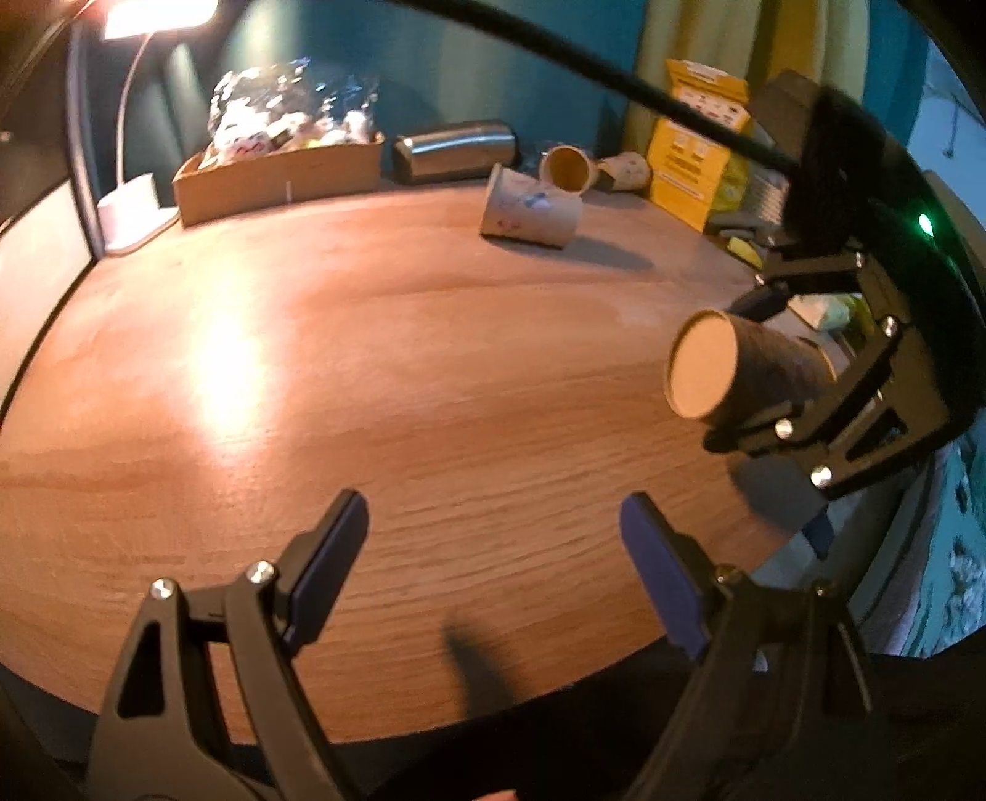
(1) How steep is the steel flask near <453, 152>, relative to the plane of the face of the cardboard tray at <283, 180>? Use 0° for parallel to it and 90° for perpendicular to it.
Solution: 11 deg
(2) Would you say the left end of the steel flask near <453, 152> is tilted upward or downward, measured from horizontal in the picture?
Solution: down
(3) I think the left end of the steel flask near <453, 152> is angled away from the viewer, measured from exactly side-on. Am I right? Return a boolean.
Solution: false
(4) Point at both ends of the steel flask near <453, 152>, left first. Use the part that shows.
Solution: <391, 170> and <517, 139>
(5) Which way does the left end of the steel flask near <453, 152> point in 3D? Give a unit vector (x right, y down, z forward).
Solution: x=-0.83, y=0.47, z=-0.29
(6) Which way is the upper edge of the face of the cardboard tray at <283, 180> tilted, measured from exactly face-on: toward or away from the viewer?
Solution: toward
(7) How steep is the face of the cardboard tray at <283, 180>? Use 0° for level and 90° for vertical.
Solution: 86 deg
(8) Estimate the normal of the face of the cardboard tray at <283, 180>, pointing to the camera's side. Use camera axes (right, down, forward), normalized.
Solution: x=0.38, y=0.78, z=-0.49
